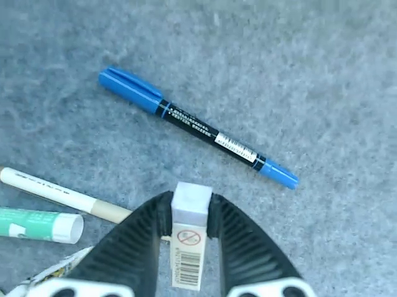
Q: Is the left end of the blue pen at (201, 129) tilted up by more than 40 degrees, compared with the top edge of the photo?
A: no
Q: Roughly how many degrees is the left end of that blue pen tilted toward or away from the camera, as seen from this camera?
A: toward by 1 degree
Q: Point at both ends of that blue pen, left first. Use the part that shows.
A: (100, 72) and (297, 184)
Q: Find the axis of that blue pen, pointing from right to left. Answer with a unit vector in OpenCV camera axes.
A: [-0.87, -0.49, -0.04]
